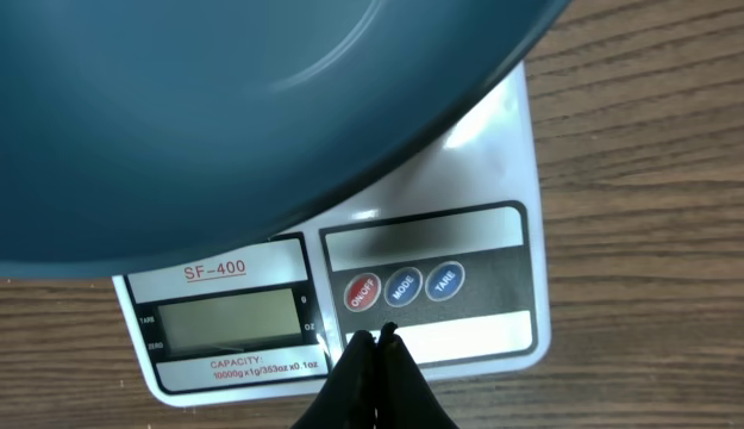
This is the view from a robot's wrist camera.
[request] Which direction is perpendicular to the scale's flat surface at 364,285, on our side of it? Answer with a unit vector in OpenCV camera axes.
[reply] x=-0.08, y=0.19, z=-0.98
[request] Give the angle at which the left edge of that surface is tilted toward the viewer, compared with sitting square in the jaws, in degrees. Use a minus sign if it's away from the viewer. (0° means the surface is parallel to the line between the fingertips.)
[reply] -3
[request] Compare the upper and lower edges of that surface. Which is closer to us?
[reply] Upper
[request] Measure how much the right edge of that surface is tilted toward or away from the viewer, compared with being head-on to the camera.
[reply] 6 deg toward
